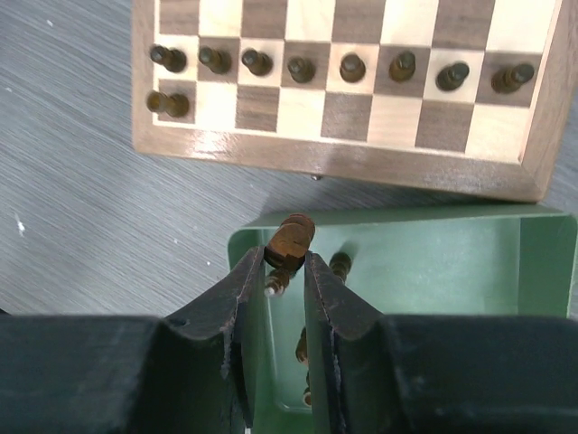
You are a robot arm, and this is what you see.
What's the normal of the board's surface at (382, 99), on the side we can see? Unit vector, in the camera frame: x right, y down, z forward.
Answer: (-0.22, 0.20, -0.95)
